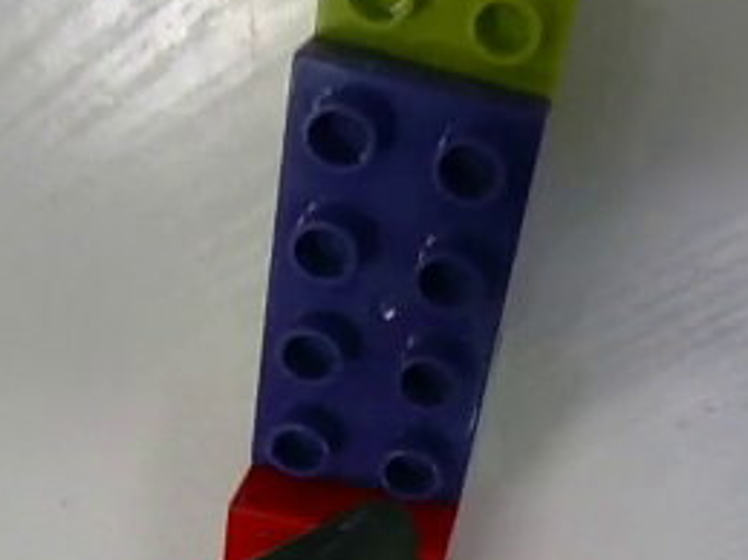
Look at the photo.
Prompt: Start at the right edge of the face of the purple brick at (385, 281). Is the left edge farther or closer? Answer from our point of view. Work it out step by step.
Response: Normal (right, down, forward): x=-0.22, y=0.42, z=-0.88
Result: Farther

